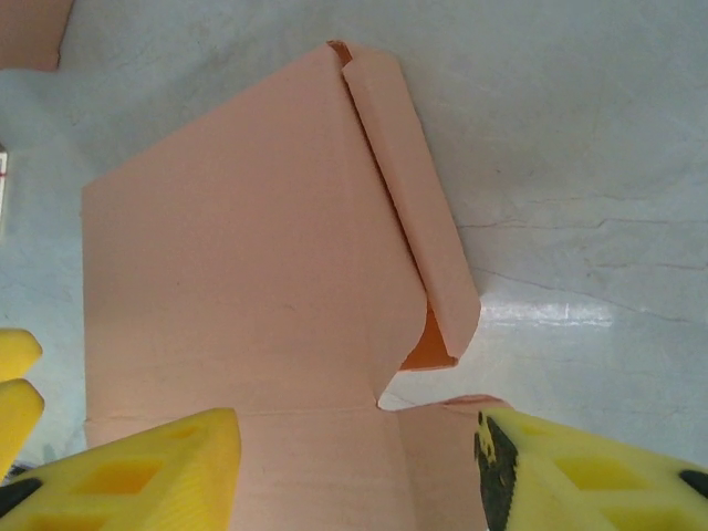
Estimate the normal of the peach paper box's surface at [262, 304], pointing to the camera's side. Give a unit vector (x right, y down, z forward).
[-0.53, -0.05, -0.85]

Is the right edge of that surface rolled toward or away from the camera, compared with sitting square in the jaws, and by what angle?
toward the camera by 32°

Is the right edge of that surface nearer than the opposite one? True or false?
true

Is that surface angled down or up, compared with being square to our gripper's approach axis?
up

